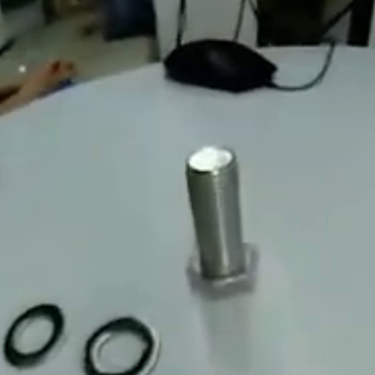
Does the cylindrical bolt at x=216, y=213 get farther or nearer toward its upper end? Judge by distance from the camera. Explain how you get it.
Ends: upper x=209, y=146; lower x=223, y=280
Axis, lower to upper (right, down, forward): [-0.14, -0.82, -0.55]
Result: nearer

